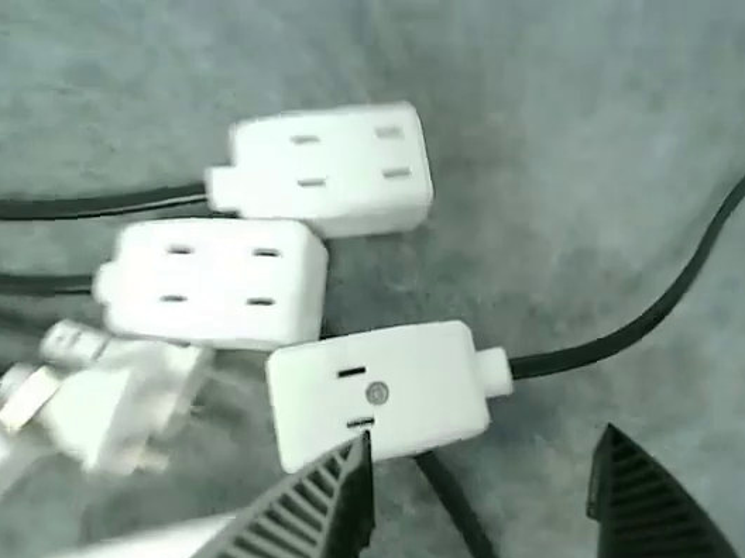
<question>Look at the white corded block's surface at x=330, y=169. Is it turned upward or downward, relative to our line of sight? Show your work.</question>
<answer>Normal (right, down, forward): x=0.04, y=-0.27, z=-0.96
Result: Up.</answer>
